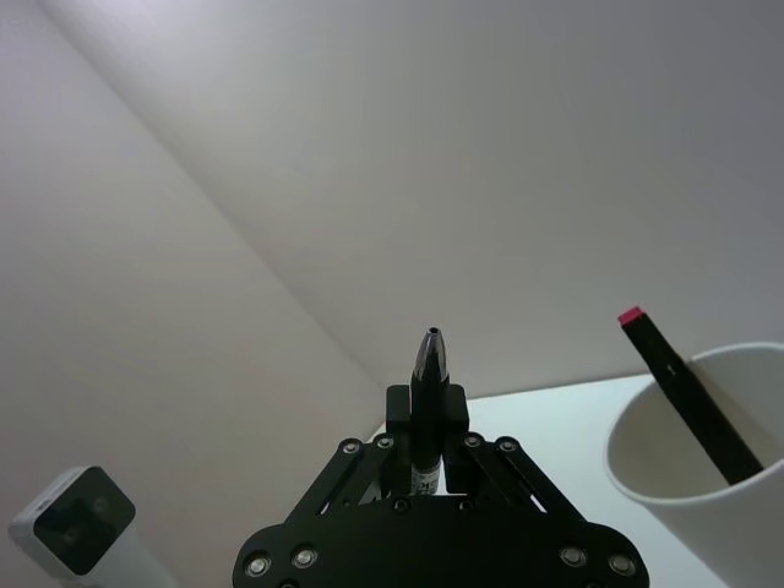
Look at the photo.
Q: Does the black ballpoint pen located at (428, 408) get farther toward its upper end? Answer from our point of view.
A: no
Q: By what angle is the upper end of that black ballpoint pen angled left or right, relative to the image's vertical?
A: right by 5°
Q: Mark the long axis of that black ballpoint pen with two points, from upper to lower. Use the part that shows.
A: (435, 327) and (421, 494)
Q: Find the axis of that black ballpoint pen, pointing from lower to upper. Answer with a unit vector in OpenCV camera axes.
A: x=0.03, y=-0.88, z=-0.47
